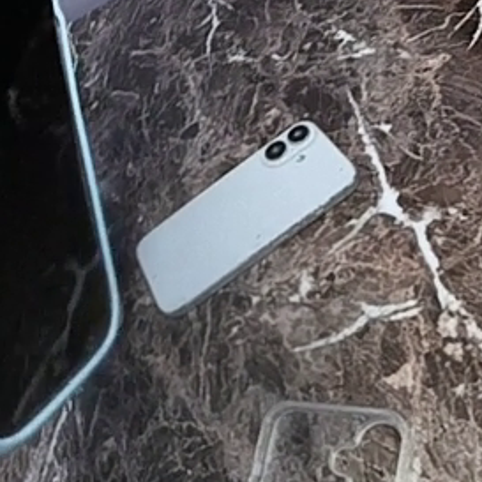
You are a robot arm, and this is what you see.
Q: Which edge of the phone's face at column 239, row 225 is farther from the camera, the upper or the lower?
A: Upper
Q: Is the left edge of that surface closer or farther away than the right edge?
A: Farther away
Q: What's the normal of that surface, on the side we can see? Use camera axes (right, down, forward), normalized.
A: (-0.45, -0.49, -0.75)
